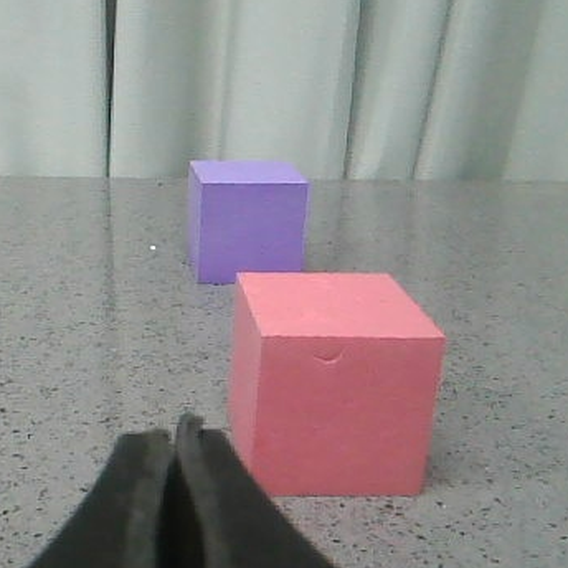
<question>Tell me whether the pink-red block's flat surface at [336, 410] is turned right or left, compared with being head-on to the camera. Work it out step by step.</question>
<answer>Normal (right, down, forward): x=0.15, y=0.37, z=-0.92
Result: Right.</answer>
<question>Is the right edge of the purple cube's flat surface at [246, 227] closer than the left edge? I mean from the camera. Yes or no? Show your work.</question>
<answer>Normal (right, down, forward): x=0.21, y=0.36, z=-0.91
Result: No.</answer>
